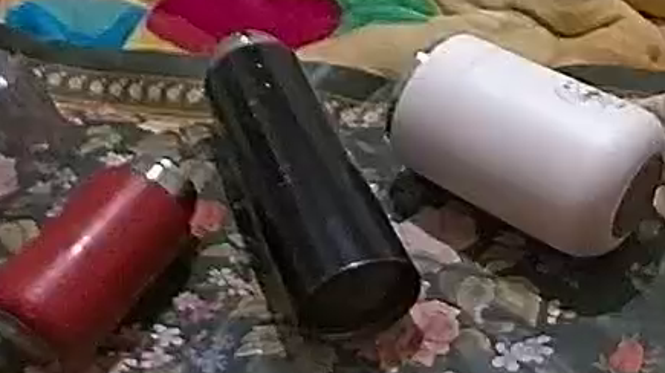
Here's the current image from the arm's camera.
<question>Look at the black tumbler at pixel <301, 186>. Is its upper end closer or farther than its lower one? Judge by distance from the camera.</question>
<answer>farther</answer>
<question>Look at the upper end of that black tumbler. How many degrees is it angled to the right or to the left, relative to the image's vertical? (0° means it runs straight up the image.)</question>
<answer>to the left by 25°</answer>
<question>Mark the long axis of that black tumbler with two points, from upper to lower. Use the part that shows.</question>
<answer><234, 36> and <370, 333></answer>
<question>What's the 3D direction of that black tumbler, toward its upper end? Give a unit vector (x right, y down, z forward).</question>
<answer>[-0.33, -0.69, 0.65]</answer>
